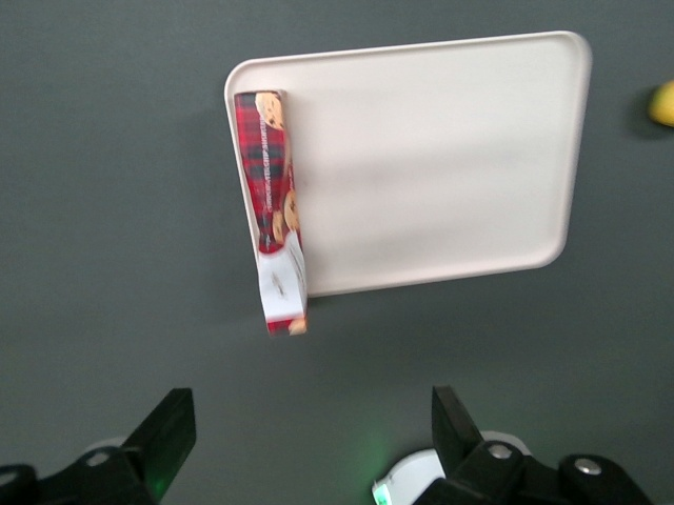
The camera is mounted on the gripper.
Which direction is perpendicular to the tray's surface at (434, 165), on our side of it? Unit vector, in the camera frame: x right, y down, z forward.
[0.09, 0.38, -0.92]

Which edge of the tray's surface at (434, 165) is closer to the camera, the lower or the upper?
The upper edge.

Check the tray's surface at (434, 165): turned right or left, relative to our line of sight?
Right.

